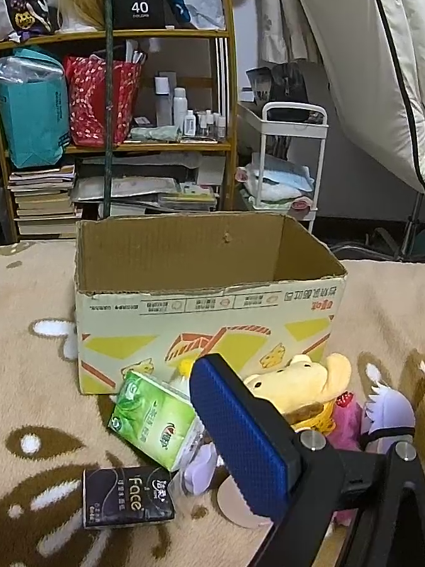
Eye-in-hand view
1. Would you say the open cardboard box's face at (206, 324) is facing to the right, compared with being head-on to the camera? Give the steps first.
Normal (right, down, forward): [0.28, 0.55, -0.79]
Result: yes
